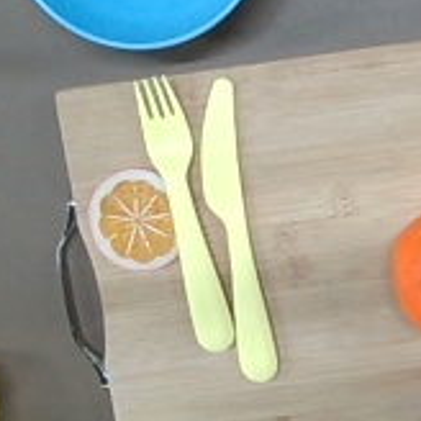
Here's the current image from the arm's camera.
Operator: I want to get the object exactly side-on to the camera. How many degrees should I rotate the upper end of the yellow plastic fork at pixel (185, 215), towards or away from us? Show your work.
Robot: Ends: upper (153, 77); lower (217, 352)
Axis, lower to upper (right, down, forward): x=-0.22, y=-0.97, z=-0.13
Result: Turn it 7 degrees away from us.
